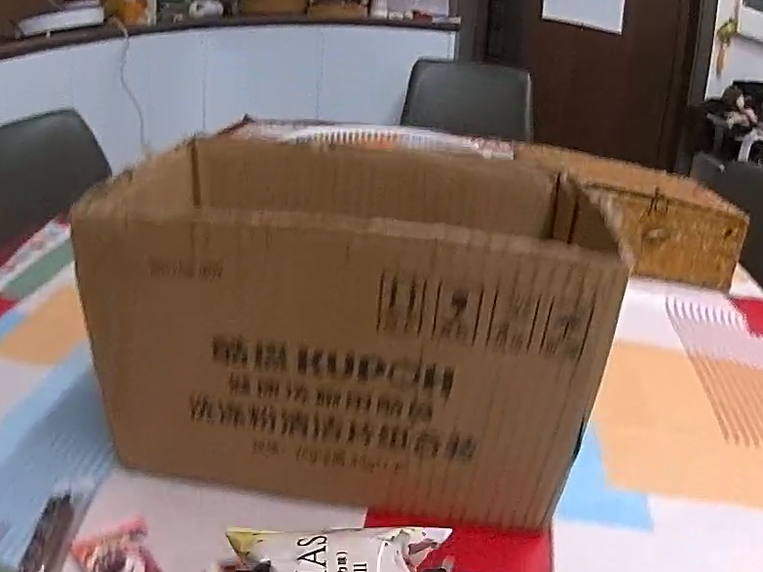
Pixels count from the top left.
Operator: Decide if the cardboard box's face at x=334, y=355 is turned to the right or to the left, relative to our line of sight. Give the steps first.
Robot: Normal (right, down, forward): (-0.14, 0.43, -0.89)
Result: Left.
